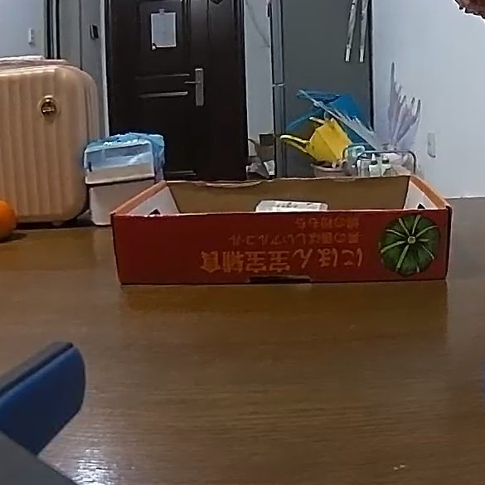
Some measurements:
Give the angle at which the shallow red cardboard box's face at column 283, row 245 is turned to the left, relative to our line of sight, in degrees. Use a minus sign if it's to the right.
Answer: 3
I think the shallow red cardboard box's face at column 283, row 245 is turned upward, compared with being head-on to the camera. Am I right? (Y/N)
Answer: N
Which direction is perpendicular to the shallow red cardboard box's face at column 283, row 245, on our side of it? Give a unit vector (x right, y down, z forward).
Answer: x=-0.12, y=0.27, z=-0.95
